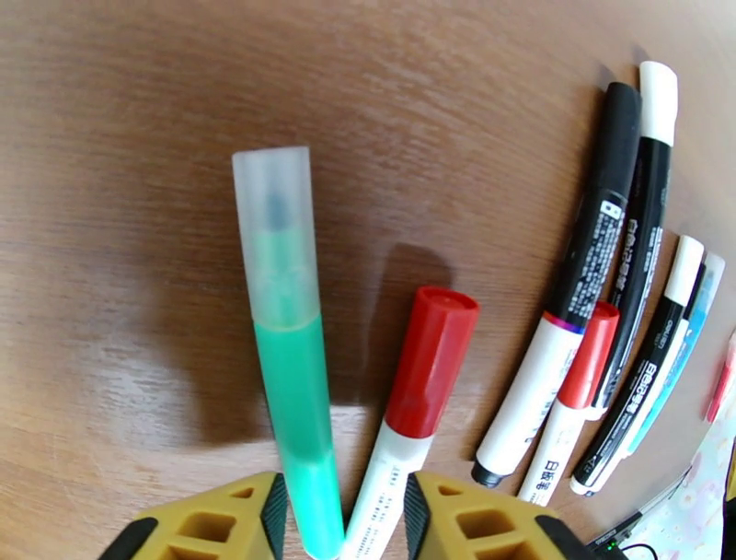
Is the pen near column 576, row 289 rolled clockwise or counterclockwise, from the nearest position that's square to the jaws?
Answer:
Clockwise
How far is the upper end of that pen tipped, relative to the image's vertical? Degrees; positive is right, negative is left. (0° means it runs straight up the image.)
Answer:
20
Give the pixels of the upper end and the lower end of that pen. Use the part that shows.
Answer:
column 625, row 84 and column 480, row 483
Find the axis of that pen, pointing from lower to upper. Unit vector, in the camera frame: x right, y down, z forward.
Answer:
[0.29, -0.93, -0.22]
